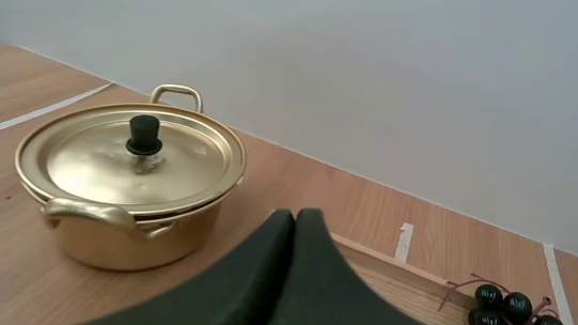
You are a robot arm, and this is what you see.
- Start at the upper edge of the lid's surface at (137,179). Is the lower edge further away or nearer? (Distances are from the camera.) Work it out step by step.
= Normal (right, down, forward): (0.17, -0.84, -0.51)
Result: nearer
